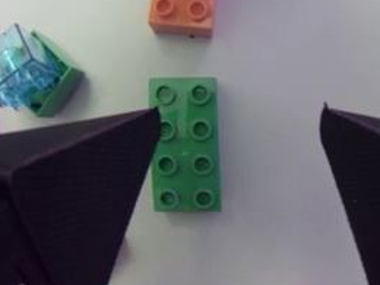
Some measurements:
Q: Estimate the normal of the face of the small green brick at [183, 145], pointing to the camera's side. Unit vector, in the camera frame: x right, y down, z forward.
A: [-0.07, 0.09, -0.99]
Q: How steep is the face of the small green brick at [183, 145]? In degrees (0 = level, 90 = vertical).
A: 0 degrees
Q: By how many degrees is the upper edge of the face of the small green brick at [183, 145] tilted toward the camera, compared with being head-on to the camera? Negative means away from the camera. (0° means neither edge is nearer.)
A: 6
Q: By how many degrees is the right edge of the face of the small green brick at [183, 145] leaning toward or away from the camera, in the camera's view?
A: 5 degrees toward the camera
